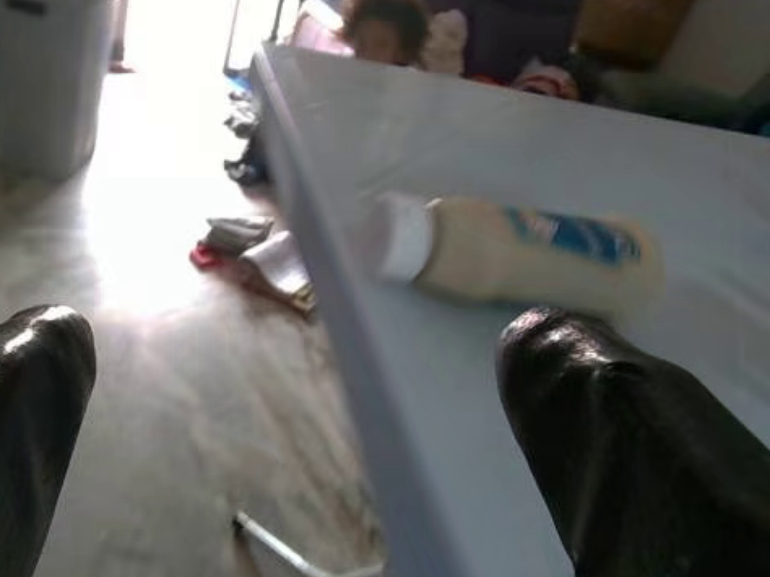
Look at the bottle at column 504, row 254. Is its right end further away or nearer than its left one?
Further away.
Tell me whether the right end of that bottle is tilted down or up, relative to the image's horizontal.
Down.
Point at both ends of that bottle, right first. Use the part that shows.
column 664, row 280 and column 364, row 231
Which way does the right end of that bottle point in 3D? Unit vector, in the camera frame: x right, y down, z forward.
x=0.94, y=0.15, z=0.30
